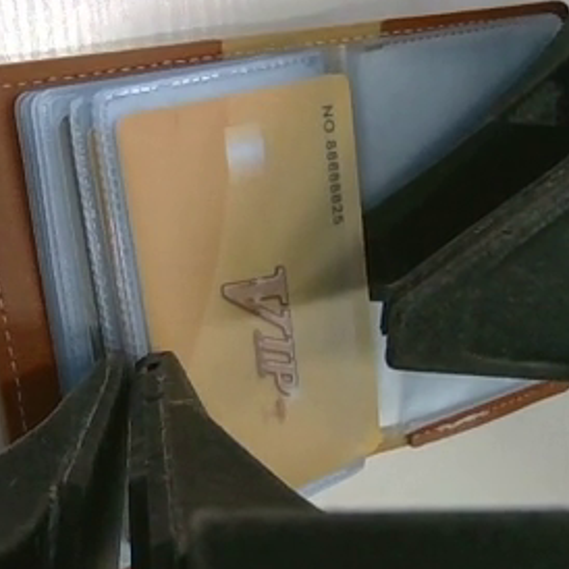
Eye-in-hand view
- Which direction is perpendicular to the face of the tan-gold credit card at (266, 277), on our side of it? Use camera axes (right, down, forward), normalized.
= x=0.64, y=0.12, z=-0.76
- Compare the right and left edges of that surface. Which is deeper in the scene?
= right
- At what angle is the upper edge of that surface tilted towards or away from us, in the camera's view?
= towards by 8 degrees
